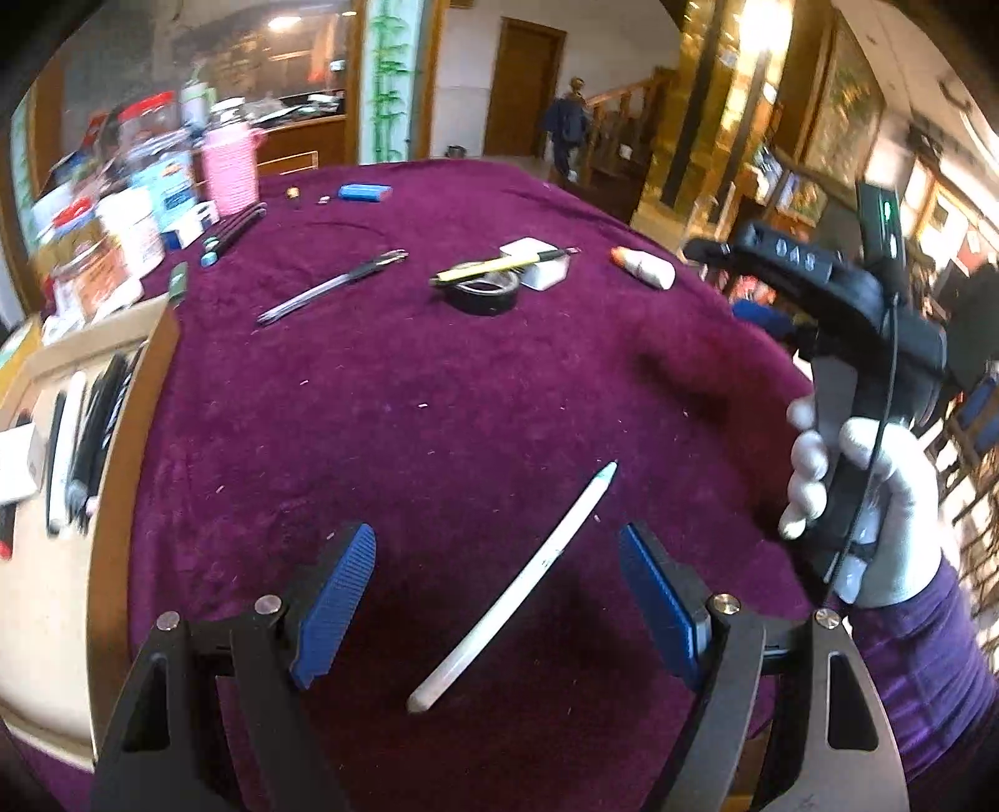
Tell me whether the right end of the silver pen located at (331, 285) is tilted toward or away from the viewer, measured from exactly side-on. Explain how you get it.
Ends: right (407, 252); left (257, 323)
Axis, left to right (right, down, forward): (0.62, -0.52, 0.58)
Result: away

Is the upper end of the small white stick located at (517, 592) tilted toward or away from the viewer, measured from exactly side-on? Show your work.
Ends: upper (615, 461); lower (408, 711)
Axis, lower to upper (right, down, forward): (0.60, -0.49, 0.64)
Result: away

